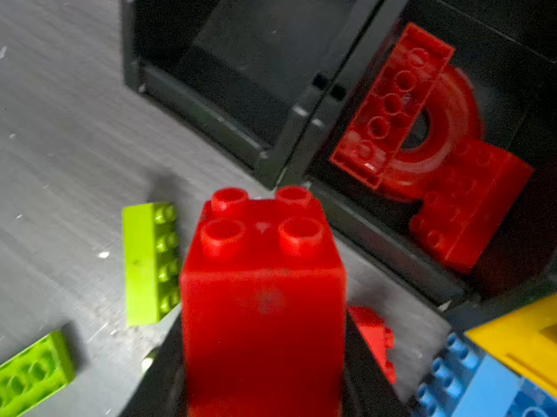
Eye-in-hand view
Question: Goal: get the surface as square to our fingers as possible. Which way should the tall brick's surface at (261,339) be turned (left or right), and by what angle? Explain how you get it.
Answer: Normal (right, down, forward): x=0.09, y=0.36, z=-0.93
Fingers: x=-0.04, y=-0.66, z=0.75
Result: Turn it left by 3 degrees.

